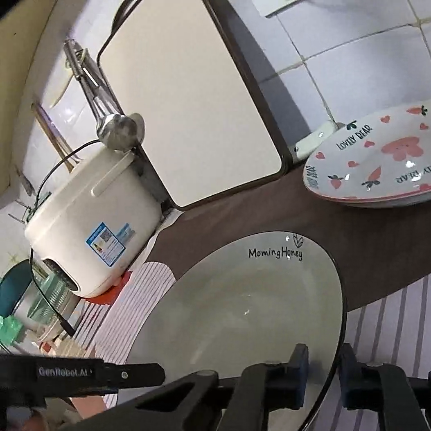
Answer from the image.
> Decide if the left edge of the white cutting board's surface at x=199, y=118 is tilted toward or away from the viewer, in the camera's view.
Away
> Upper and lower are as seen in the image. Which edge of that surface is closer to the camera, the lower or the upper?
Upper
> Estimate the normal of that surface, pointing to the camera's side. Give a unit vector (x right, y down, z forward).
(-0.57, 0.55, -0.61)
